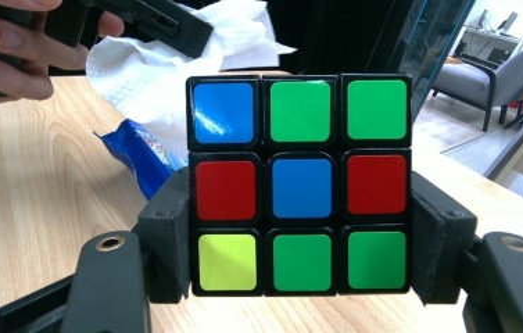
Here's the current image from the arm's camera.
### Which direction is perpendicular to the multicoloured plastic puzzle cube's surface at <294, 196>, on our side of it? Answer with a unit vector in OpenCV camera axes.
(-0.02, 0.09, -1.00)

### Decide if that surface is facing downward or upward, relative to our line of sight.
downward

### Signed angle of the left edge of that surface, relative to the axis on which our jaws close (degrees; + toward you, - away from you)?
-1

